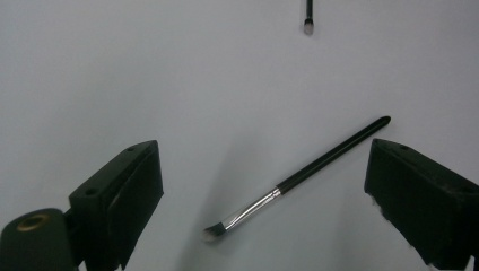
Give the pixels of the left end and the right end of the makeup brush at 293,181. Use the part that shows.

203,240 and 389,117

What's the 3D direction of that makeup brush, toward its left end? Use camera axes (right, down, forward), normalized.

x=-0.85, y=0.49, z=-0.20

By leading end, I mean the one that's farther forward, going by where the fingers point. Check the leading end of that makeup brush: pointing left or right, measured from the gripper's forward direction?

Right

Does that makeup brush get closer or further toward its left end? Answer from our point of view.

Closer

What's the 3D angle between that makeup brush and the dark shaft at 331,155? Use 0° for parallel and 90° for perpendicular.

2°

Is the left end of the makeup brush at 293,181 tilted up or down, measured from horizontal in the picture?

Down

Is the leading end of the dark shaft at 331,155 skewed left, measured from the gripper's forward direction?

No

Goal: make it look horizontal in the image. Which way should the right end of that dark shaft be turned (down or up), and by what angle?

Turn it down by 34°

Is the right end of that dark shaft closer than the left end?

No

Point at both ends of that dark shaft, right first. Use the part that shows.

389,116 and 279,190

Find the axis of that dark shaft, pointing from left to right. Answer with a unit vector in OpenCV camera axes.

x=0.84, y=-0.48, z=0.24

